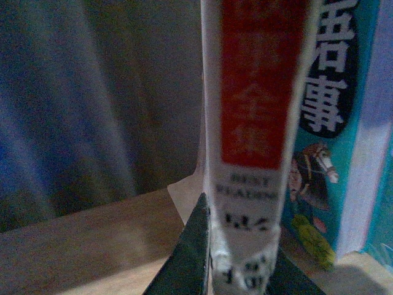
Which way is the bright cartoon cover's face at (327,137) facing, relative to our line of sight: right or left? left
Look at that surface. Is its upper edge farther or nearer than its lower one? nearer
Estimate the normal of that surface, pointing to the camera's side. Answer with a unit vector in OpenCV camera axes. x=-0.94, y=0.23, z=-0.26
